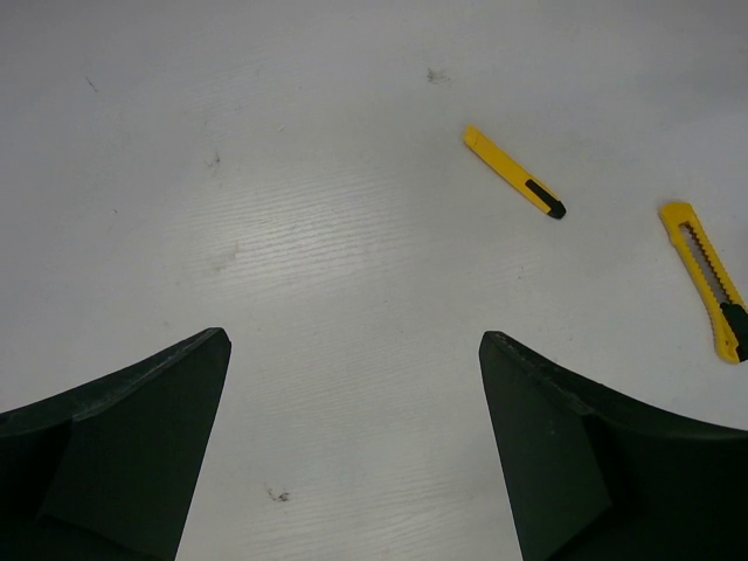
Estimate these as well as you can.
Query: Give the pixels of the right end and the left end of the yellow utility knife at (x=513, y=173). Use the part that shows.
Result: (x=563, y=216) and (x=464, y=131)
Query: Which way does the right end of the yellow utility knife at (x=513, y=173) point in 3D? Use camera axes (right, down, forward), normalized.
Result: [0.74, 0.67, -0.08]
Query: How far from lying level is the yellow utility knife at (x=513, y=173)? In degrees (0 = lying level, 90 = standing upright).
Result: 1 deg.
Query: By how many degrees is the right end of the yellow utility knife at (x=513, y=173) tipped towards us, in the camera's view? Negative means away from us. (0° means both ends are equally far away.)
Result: 1
